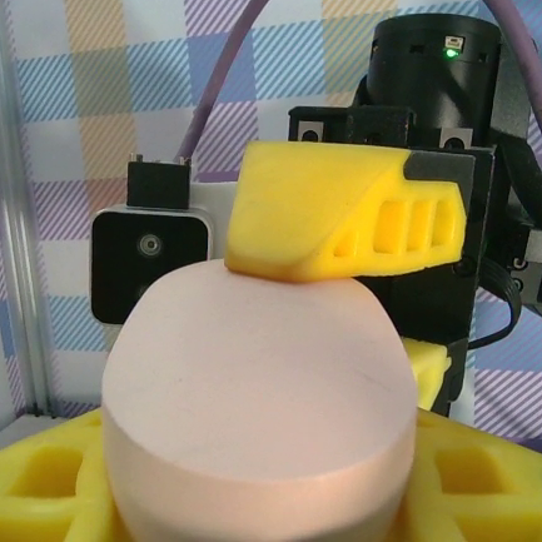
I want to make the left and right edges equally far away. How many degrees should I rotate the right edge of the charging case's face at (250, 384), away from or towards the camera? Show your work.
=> Normal (right, down, forward): [0.07, -0.88, -0.48]
Result: turn it 5 degrees towards the camera
